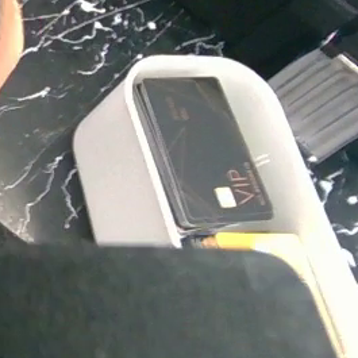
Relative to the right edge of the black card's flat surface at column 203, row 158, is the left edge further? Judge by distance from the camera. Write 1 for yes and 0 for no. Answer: 0
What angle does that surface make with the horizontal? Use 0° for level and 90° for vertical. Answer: 1°
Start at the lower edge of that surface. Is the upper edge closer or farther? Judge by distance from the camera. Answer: farther
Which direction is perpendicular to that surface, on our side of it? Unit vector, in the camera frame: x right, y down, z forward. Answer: (0.54, -0.33, -0.77)
